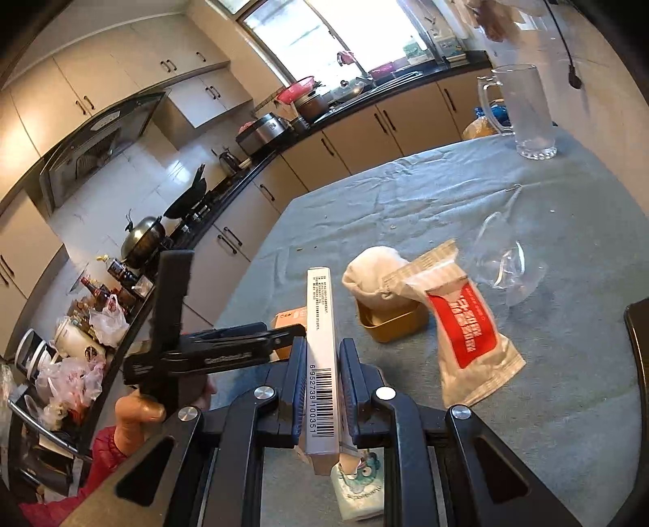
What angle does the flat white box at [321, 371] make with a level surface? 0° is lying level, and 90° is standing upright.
3 degrees
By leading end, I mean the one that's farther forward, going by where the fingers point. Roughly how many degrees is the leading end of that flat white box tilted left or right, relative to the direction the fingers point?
Left by 1 degree
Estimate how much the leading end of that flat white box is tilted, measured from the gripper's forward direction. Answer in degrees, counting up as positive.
31
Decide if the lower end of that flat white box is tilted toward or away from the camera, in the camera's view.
Toward
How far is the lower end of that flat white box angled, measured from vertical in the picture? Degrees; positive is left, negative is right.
-1
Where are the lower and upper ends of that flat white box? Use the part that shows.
[323, 474] and [319, 266]
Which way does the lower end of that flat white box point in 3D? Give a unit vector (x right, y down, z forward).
(0.03, 0.67, -0.74)
